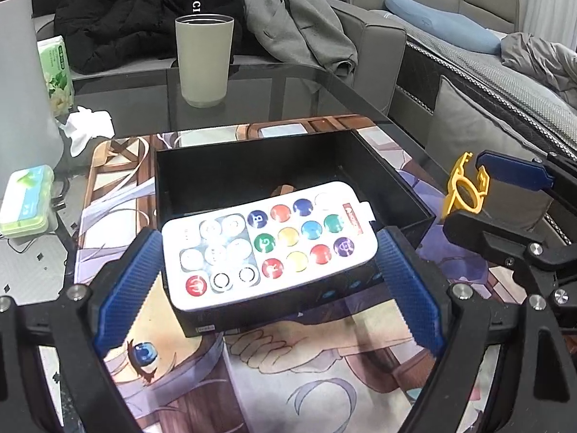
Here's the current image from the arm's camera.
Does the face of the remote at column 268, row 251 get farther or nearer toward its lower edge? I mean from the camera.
Nearer.
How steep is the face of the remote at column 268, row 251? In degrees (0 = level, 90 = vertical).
18 deg.
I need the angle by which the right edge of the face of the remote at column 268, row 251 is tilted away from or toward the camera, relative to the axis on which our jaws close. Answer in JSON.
{"direction": "none", "degrees": 0}
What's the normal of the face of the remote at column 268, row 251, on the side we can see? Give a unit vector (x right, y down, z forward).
(0.06, -0.43, -0.90)
